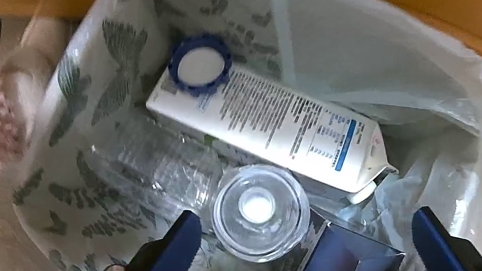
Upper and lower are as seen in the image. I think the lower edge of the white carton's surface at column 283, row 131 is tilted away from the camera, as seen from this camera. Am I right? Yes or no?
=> no
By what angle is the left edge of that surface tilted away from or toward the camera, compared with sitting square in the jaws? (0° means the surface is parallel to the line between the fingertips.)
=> toward by 8°
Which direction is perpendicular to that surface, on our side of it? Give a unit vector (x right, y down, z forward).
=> [-0.07, -0.16, -0.98]
